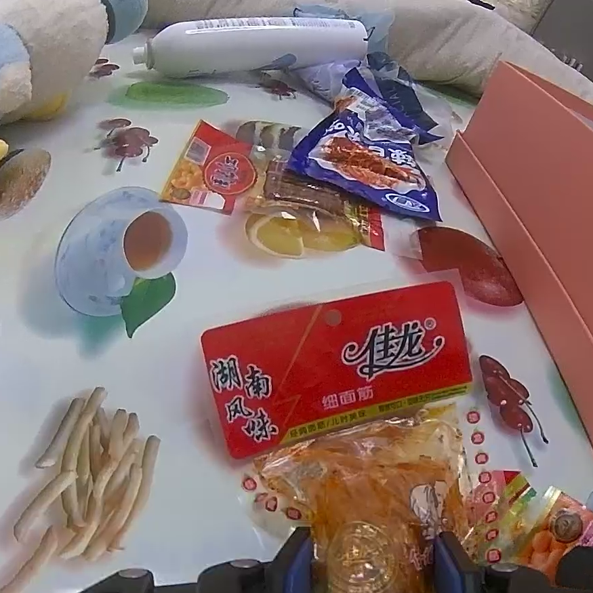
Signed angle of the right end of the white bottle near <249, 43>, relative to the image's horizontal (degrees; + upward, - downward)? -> 4
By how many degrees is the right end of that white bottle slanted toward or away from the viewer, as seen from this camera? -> Away from the viewer by 17 degrees.
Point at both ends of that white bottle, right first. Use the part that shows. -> <367, 42> and <133, 58>
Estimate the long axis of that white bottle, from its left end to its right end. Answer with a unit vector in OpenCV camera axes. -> [0.93, -0.21, 0.31]
